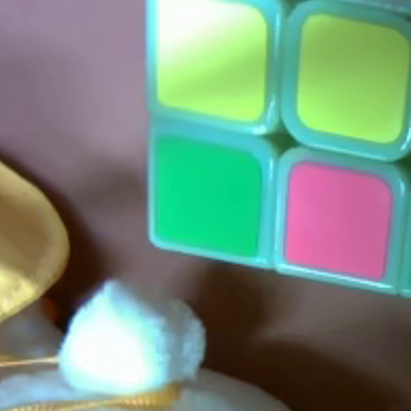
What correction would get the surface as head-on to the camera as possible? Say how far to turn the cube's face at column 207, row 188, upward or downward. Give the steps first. Normal (right, down, forward): x=-0.50, y=0.16, z=-0.85
Result: turn it 9 degrees upward
